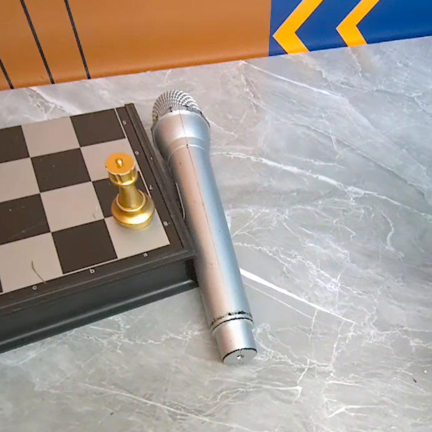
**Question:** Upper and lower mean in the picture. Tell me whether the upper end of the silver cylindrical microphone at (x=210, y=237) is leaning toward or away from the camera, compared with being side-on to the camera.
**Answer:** away from the camera

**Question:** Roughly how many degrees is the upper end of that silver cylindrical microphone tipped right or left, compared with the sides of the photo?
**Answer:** left by 15°

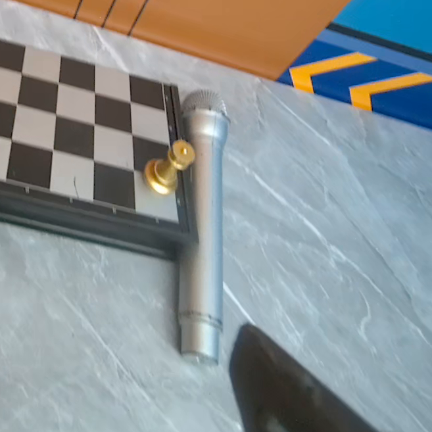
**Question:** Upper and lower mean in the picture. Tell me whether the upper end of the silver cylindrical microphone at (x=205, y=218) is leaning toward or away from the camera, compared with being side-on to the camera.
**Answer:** away from the camera

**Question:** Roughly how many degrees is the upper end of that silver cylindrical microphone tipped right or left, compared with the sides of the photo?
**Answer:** right by 2°

